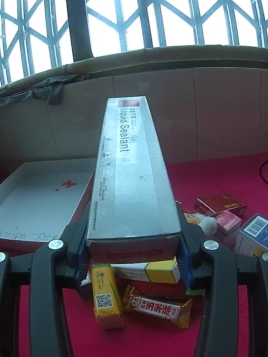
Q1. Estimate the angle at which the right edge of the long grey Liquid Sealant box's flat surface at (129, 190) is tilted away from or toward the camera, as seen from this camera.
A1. Toward the camera by 4°.

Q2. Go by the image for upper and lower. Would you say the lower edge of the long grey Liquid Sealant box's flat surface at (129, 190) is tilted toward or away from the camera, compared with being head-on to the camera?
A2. Toward the camera.

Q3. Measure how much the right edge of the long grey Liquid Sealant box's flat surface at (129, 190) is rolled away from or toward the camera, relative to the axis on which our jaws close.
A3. Toward the camera by 3°.

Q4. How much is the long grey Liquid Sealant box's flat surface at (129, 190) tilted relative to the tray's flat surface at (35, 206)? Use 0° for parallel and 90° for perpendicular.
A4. 11°.

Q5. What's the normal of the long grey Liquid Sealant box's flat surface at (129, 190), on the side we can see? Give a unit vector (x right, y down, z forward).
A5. (-0.04, -0.75, -0.66)

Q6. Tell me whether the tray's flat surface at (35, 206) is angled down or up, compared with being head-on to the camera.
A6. Up.

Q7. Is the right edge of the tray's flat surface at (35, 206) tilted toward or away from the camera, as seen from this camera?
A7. Toward the camera.

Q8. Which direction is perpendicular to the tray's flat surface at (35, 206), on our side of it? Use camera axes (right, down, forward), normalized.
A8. (-0.11, -0.85, -0.52)

